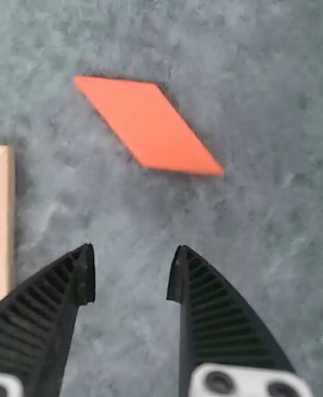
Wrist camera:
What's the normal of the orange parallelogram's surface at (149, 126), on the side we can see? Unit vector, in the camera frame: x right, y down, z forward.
(0.14, 0.01, -0.99)

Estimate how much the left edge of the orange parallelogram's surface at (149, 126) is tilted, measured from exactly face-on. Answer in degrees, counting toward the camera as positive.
6

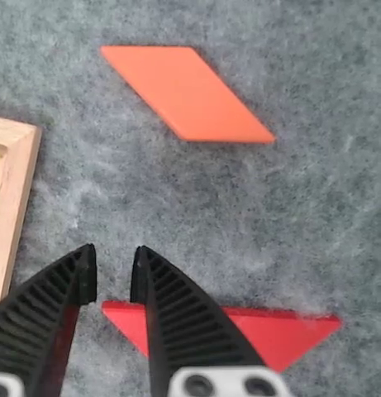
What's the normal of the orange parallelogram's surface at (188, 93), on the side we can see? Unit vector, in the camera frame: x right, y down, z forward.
(0.14, 0.09, -0.99)

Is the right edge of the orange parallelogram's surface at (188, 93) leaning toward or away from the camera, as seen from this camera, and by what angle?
7 deg away from the camera

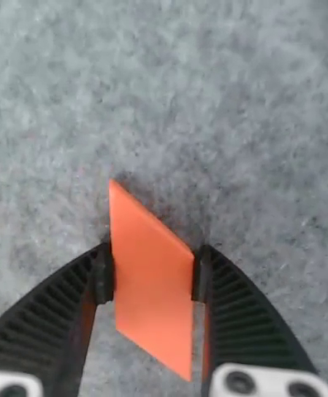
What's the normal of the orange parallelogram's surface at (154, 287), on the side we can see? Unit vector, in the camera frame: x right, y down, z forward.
(-0.01, 0.35, -0.93)

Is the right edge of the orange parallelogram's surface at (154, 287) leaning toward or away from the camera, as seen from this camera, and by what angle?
3 deg toward the camera

